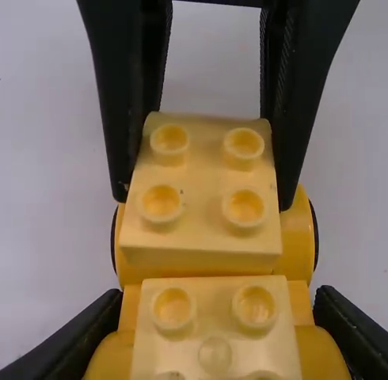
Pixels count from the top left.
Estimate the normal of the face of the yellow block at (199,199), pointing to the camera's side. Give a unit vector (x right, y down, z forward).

(0.00, -0.51, -0.86)

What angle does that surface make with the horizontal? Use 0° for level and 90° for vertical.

7 degrees

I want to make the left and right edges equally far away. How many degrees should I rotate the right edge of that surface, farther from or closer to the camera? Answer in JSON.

{"turn": "closer", "degrees": 1}

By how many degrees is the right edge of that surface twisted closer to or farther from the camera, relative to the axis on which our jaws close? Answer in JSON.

{"direction": "farther", "degrees": 5}

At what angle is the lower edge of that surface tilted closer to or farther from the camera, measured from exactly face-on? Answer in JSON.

{"direction": "closer", "degrees": 29}

